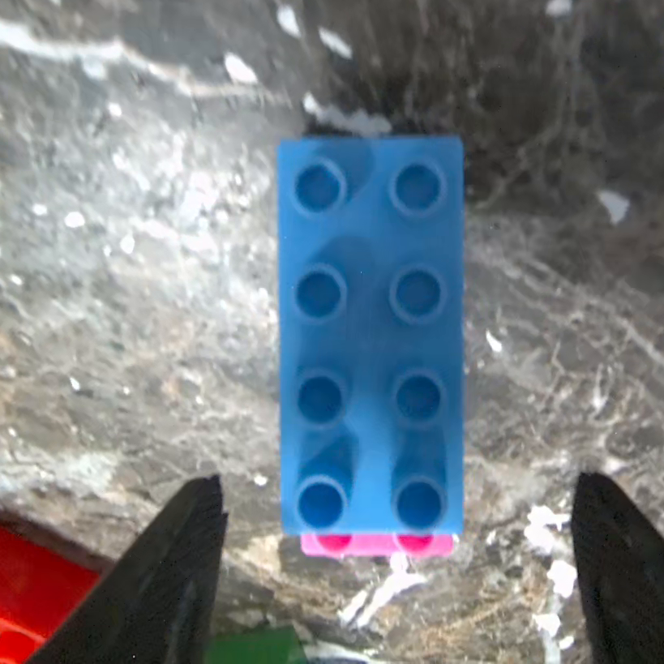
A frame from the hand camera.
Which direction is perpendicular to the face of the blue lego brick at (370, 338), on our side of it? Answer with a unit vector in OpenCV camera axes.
(-0.07, 0.27, -0.96)
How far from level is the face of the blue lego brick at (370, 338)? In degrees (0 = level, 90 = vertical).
21 deg.
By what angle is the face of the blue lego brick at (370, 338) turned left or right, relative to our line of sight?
0 deg.
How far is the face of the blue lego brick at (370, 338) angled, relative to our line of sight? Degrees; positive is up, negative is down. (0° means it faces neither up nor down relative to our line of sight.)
-16
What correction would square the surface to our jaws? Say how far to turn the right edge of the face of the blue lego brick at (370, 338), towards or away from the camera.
Turn it towards the camera by 2 deg.
